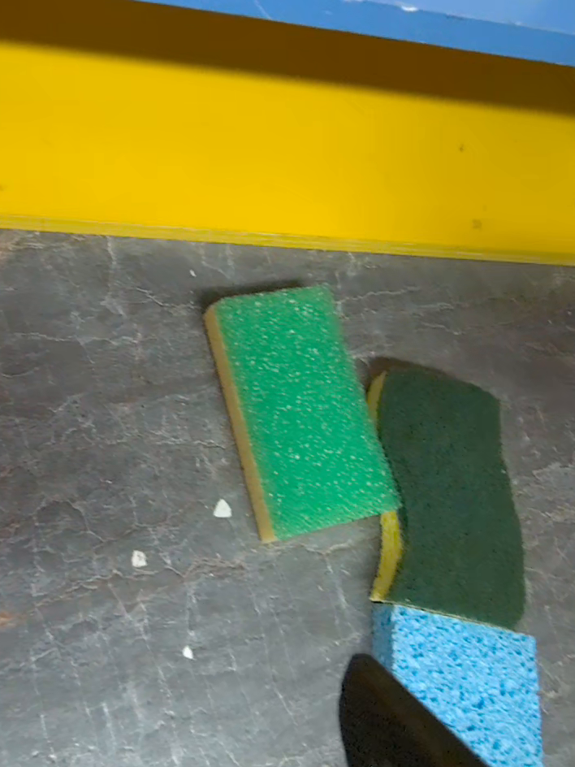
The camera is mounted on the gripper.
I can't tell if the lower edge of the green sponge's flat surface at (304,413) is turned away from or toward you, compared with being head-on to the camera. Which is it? toward me
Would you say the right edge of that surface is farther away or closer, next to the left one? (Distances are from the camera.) farther away
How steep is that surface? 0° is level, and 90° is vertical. 1 degree
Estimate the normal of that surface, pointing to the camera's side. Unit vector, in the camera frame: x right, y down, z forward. (0.47, -0.31, -0.83)
